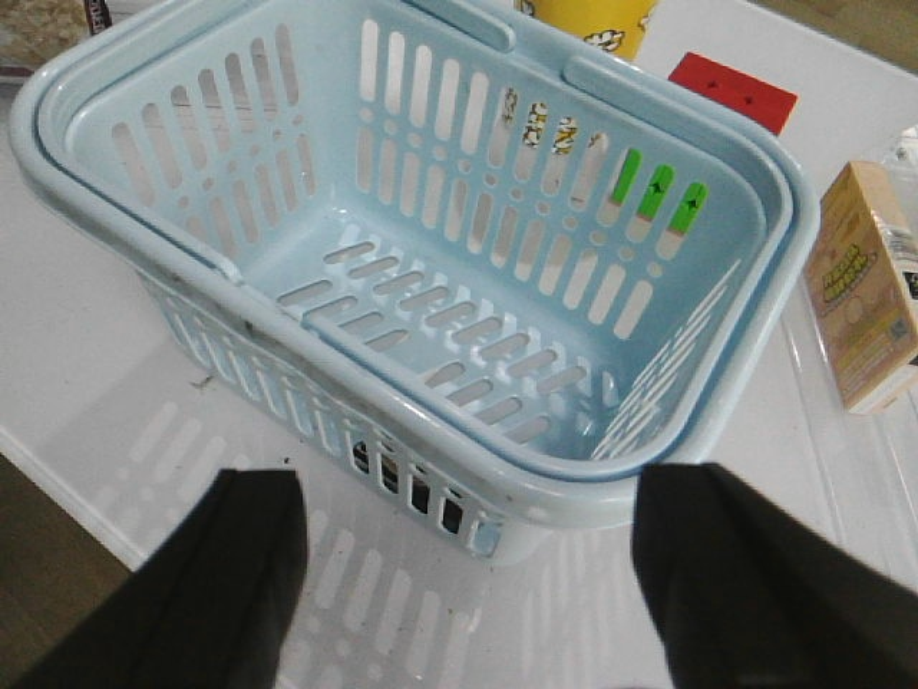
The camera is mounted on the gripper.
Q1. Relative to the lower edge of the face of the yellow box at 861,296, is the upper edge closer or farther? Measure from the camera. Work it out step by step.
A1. Normal (right, down, forward): [-0.99, -0.11, -0.09]
Result: Farther

